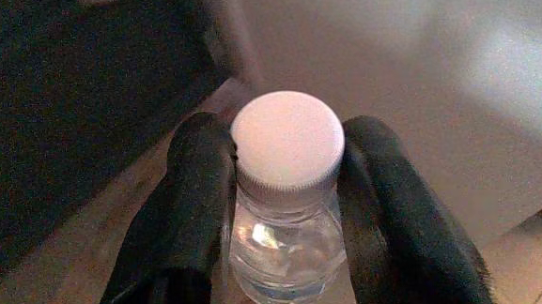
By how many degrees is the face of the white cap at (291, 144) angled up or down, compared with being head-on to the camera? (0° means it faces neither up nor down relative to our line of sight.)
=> Up by 33°.
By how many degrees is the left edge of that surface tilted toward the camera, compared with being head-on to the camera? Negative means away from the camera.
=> -3
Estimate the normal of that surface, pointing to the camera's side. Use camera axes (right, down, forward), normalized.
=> [-0.09, -0.52, -0.85]
